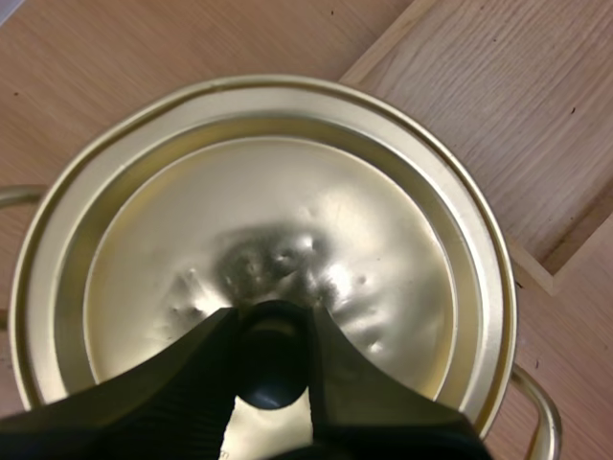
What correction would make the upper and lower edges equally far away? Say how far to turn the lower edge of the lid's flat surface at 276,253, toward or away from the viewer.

turn it 8 degrees toward the viewer

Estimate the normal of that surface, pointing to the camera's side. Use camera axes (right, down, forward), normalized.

x=0.03, y=0.08, z=-1.00

